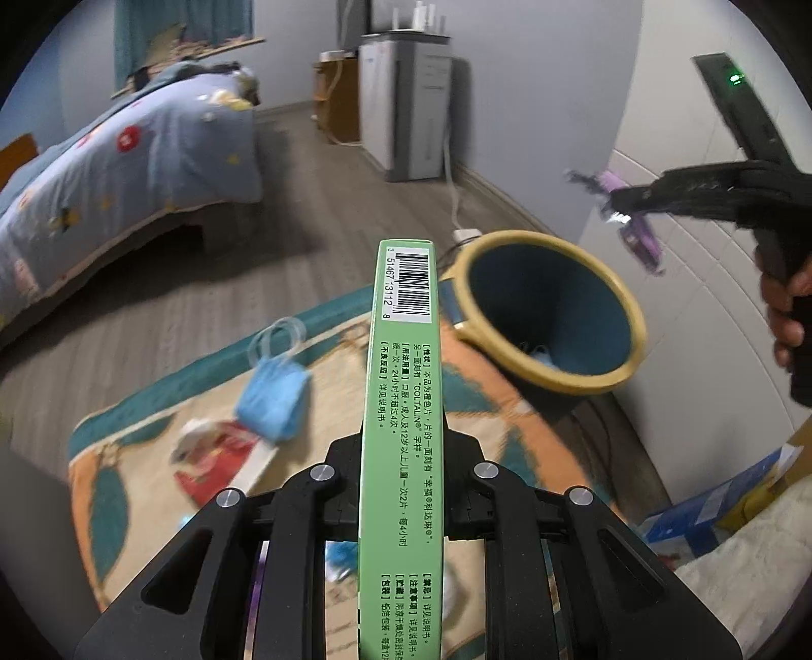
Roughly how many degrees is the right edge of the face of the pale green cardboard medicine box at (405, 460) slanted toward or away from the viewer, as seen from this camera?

0 degrees

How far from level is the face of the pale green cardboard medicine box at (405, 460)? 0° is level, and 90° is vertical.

6 degrees

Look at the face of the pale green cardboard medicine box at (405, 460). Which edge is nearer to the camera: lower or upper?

the lower edge

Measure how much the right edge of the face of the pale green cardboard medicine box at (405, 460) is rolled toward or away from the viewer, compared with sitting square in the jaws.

toward the viewer by 1 degree

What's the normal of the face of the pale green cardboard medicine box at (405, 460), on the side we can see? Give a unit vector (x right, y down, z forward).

(0.00, -0.57, -0.82)

